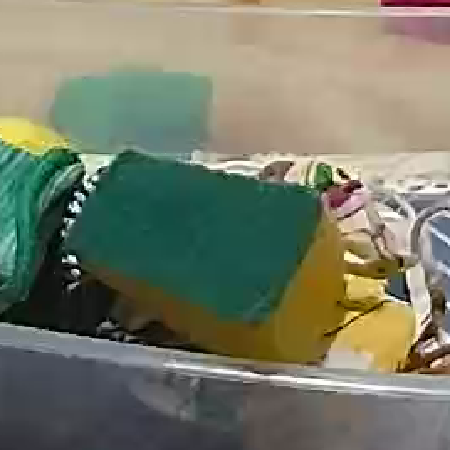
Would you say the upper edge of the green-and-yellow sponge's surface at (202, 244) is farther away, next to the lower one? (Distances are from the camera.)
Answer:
Yes
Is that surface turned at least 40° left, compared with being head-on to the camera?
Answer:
No
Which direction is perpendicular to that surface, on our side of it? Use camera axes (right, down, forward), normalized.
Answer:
(-0.37, -0.45, -0.81)
